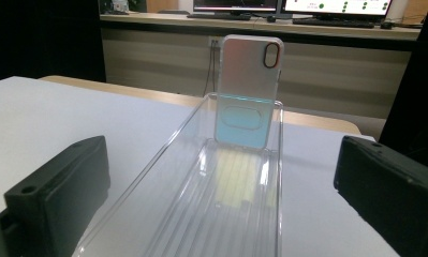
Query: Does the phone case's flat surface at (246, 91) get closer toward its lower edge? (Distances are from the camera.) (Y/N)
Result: N
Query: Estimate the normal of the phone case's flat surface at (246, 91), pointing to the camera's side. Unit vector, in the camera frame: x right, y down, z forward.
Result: x=-0.23, y=0.44, z=-0.87
